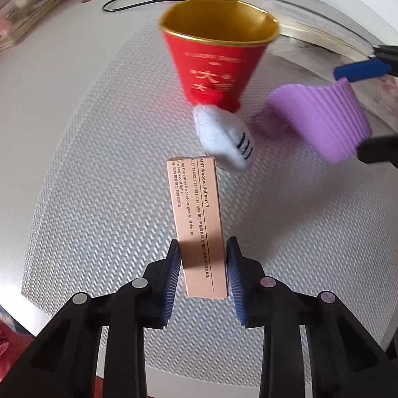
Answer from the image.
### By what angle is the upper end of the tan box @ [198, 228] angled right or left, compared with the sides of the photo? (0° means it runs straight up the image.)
Left by 7°

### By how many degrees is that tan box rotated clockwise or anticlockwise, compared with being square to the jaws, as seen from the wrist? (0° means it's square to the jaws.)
Anticlockwise by 7°

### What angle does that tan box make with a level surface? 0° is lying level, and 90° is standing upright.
18°

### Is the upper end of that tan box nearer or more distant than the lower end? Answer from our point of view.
Nearer

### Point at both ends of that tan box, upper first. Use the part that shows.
[189, 155] and [208, 301]

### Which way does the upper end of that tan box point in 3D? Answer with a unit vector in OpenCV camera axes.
(-0.12, -0.98, -0.16)

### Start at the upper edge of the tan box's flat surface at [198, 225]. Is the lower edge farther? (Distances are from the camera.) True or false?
True

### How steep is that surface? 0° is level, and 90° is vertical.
19°

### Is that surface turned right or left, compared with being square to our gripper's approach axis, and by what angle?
Left by 6°

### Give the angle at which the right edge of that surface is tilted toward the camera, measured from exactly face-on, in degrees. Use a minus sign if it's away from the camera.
7

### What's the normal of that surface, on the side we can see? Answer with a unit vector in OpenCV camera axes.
(-0.11, 0.17, -0.98)

